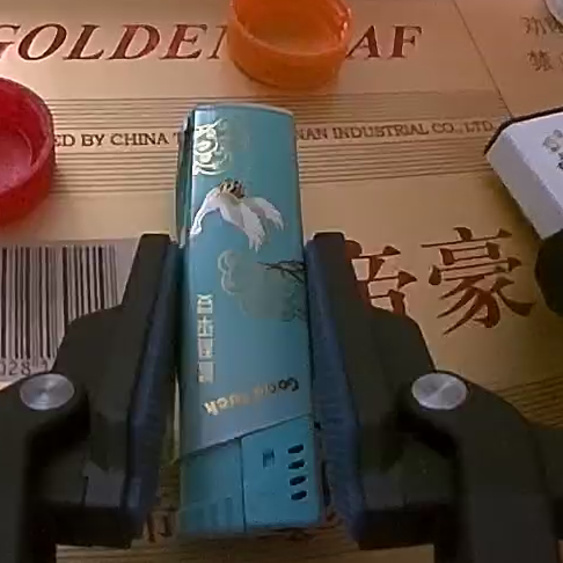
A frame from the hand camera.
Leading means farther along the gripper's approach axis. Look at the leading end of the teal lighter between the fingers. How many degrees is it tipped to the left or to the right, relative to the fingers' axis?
2 deg to the left
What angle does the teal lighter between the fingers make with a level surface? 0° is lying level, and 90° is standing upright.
3 deg
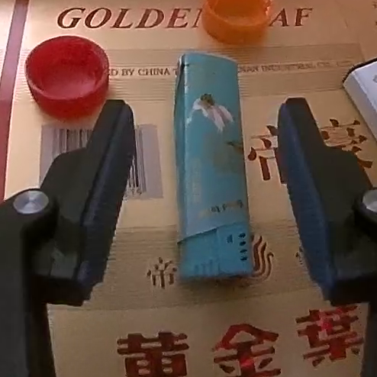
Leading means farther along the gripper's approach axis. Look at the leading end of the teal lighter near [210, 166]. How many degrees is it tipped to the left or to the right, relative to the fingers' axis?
1 deg to the left
